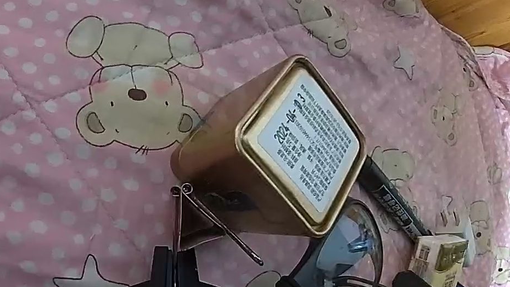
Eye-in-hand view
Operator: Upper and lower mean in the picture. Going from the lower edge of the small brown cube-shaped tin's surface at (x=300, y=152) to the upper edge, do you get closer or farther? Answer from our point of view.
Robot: Farther.
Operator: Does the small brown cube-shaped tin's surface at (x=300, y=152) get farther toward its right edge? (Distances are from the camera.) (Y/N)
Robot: Y
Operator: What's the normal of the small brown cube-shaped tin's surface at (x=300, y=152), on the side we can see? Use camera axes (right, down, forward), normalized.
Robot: [0.57, -0.16, -0.81]
